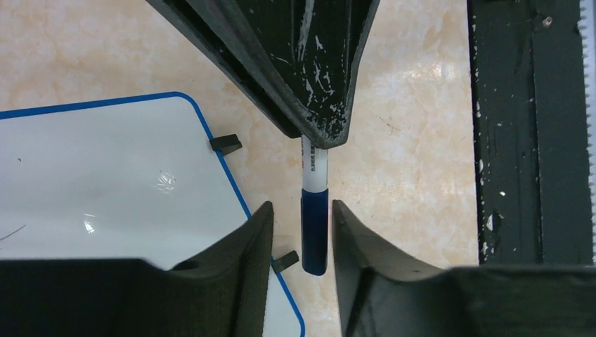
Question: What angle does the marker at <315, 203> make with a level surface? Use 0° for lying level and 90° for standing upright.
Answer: 26 degrees

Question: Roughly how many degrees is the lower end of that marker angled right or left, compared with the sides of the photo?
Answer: 0 degrees

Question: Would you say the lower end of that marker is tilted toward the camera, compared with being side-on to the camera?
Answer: no

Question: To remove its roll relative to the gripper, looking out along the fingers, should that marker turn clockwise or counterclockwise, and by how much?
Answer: turn it clockwise by 2 degrees

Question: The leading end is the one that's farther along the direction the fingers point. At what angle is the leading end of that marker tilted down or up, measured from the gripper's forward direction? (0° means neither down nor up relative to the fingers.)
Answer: up by 66 degrees

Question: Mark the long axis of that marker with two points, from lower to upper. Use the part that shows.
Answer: <315, 274> and <314, 135>

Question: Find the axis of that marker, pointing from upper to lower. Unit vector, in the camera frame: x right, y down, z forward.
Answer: (0.03, 0.90, 0.44)

